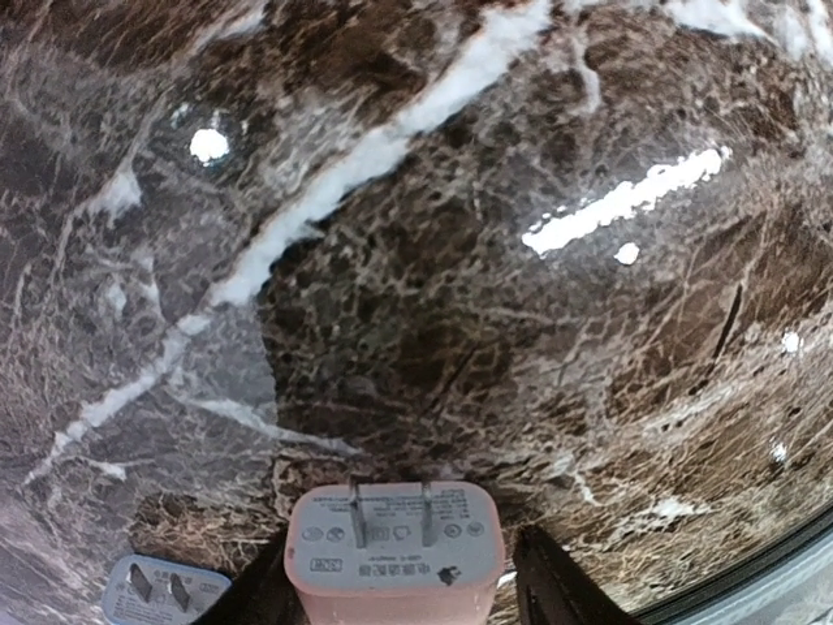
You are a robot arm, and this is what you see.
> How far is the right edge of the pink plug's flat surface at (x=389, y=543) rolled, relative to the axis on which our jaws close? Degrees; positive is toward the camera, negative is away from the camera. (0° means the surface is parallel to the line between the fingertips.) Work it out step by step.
Normal (right, down, forward): [0.03, -0.78, -0.62]
Line between the fingertips: [1.00, -0.02, 0.01]
Result: -2
